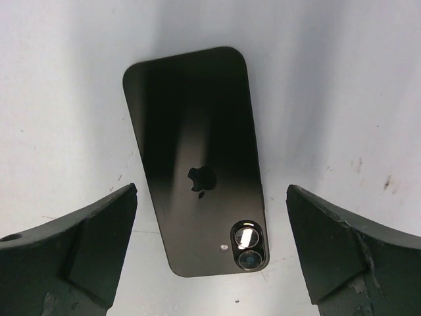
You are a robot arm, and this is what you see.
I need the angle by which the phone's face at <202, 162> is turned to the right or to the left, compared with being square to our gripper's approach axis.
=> 6 degrees to the left.
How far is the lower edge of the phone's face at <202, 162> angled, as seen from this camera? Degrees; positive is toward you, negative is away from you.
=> -18
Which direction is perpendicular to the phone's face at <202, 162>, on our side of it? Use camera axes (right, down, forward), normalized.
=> (-0.10, 0.29, -0.95)
